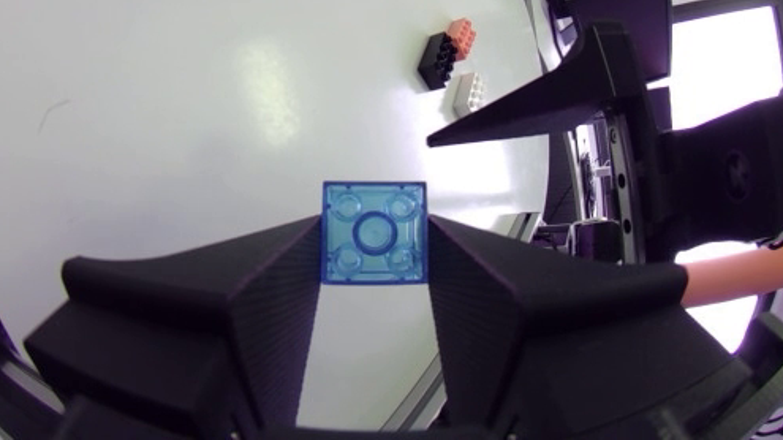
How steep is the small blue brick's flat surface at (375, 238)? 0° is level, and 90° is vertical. 49 degrees
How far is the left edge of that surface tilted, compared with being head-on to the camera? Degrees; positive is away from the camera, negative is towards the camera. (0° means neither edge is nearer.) -2
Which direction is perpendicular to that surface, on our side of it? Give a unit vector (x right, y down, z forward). (0.08, -0.02, -1.00)
